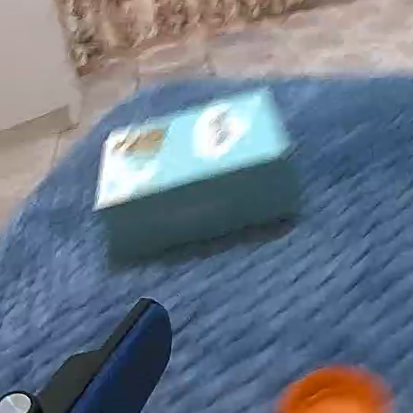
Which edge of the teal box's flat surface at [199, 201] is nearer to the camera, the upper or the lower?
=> upper
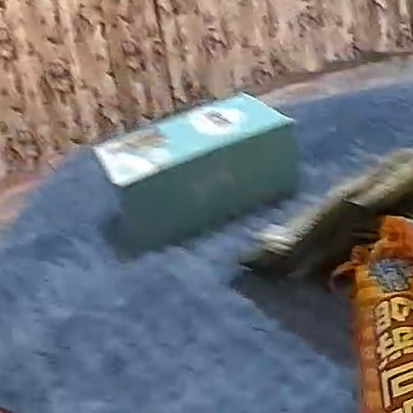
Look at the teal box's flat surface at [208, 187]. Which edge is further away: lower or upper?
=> lower
